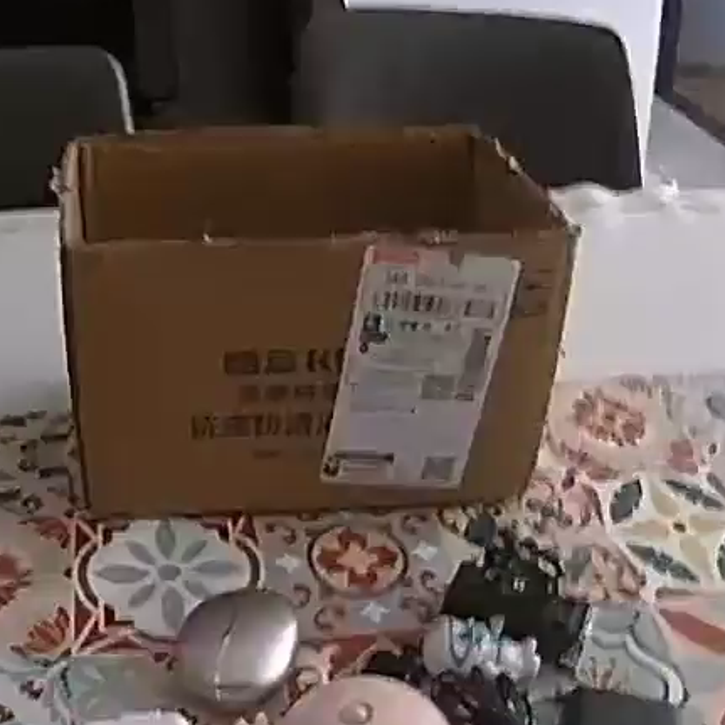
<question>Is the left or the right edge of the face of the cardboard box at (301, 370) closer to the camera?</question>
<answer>the left edge</answer>
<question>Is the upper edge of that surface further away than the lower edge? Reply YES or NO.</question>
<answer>NO</answer>
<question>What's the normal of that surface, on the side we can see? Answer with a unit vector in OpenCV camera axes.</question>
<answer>[0.20, 0.52, -0.83]</answer>
